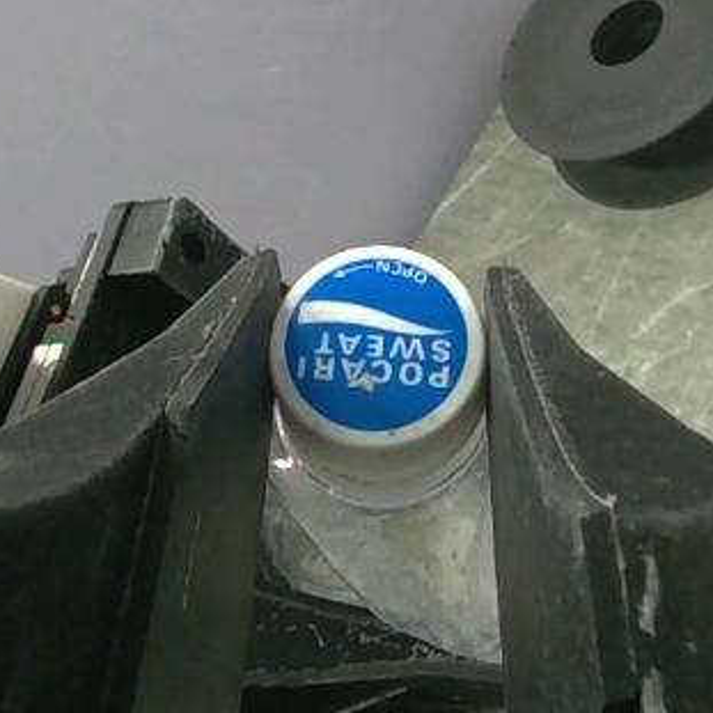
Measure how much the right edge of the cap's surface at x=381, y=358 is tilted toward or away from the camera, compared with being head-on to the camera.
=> 2° toward
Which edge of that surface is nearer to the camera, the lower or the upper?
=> lower
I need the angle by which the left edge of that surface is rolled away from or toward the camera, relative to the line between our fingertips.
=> 1° toward
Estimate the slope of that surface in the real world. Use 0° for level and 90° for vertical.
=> 41°
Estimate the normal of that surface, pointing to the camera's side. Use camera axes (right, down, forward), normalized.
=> [-0.05, -0.23, -0.97]
